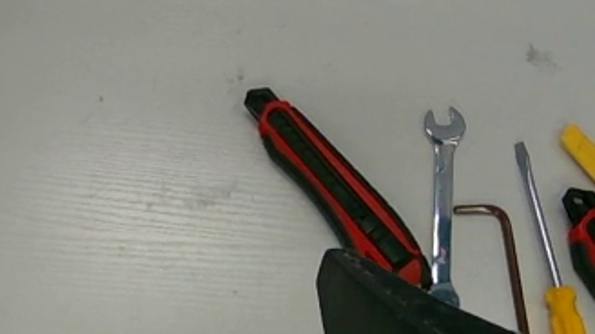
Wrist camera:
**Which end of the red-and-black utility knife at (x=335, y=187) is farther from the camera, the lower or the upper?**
the upper end

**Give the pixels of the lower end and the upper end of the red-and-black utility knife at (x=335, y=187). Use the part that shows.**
(x=428, y=286) and (x=246, y=93)

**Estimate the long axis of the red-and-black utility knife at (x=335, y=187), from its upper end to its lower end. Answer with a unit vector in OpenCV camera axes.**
x=0.66, y=0.72, z=-0.24

